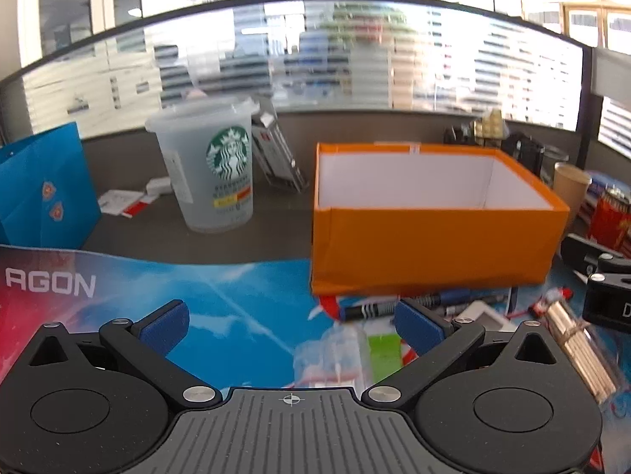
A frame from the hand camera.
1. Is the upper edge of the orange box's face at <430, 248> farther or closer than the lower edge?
closer
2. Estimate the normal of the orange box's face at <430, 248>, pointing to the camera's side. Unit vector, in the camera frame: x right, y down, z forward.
[-0.02, 0.53, -0.85]
